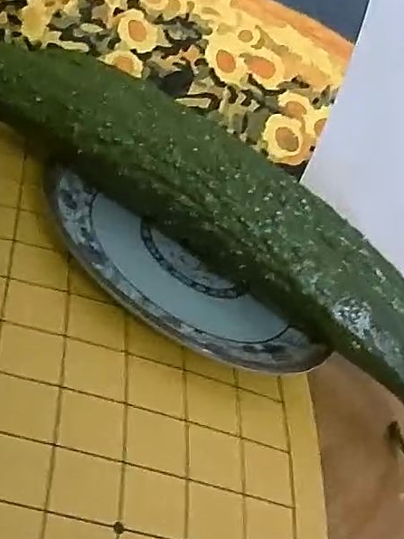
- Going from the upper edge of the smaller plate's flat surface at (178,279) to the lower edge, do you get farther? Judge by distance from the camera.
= no
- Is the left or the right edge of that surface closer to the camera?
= left
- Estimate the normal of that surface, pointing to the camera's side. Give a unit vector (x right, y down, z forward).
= x=0.45, y=-0.70, z=-0.55
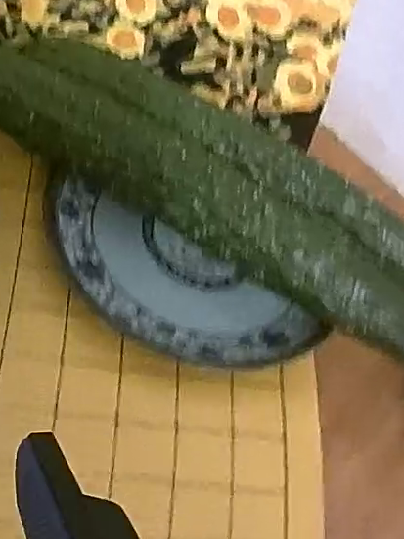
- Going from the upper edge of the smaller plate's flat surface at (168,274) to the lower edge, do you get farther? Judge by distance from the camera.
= no
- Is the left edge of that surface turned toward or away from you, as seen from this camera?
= toward
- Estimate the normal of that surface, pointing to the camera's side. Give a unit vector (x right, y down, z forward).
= x=0.30, y=-0.60, z=-0.74
